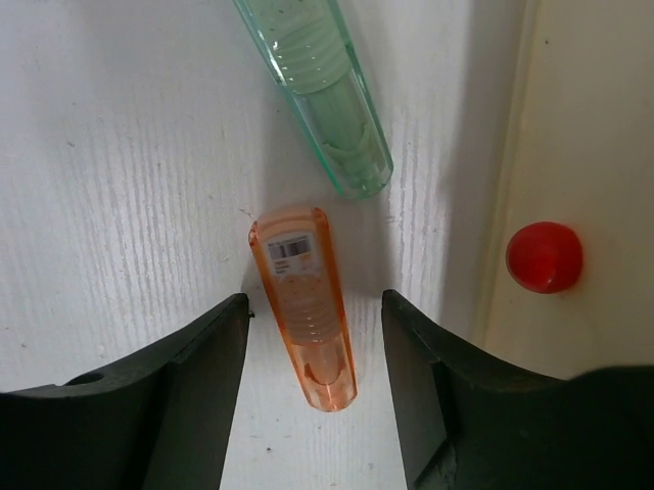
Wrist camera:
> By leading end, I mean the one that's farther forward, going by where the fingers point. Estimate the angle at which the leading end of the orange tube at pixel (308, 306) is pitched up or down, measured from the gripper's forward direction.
64 degrees up.
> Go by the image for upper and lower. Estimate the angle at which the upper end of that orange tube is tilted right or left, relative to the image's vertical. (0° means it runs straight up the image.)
13 degrees left.
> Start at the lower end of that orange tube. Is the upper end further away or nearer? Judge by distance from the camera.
Nearer.
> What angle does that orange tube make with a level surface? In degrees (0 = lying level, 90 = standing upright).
2 degrees.
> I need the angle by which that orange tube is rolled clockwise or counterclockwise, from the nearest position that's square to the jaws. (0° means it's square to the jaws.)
10 degrees counterclockwise.
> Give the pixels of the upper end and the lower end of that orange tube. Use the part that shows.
(285, 207) and (333, 412)
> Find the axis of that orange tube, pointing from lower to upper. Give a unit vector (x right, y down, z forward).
(-0.18, -0.90, -0.40)
